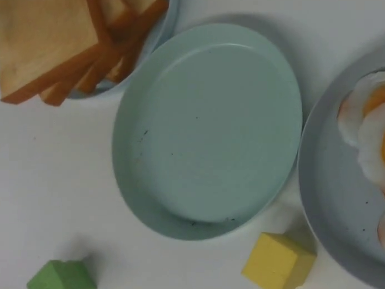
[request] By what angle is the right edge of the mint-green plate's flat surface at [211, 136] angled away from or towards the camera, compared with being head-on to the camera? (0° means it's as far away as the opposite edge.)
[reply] towards the camera by 35°
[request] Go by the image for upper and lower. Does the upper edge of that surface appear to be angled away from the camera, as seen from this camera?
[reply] yes
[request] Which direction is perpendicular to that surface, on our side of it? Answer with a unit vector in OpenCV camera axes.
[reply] [-0.58, -0.20, -0.79]
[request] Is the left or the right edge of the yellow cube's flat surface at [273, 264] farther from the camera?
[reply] the left edge
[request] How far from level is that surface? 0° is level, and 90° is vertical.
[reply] 1°
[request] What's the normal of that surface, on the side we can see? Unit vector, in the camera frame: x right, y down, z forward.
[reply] [-0.58, -0.20, -0.79]
